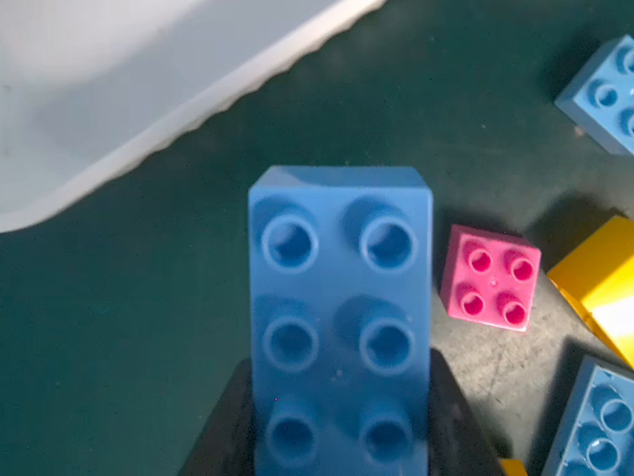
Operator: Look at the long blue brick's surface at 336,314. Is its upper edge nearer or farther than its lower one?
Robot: Nearer
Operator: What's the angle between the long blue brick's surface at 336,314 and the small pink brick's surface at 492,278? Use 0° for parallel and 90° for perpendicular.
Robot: 3°
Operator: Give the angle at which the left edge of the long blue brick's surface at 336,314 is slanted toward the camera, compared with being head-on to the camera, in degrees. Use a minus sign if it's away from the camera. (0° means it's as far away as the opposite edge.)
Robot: -1
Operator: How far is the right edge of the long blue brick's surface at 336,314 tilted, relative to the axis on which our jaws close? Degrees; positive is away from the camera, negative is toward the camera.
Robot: -2
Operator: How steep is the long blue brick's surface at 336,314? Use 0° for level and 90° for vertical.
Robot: 3°
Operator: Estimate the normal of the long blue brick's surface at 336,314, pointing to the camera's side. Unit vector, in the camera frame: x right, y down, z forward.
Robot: x=-0.06, y=0.23, z=-0.97
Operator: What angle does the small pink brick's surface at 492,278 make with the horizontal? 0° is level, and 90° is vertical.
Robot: 3°
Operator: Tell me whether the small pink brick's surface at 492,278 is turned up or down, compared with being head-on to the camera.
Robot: Down
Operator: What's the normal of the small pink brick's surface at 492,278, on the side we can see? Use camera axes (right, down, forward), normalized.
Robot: x=-0.12, y=0.21, z=-0.97
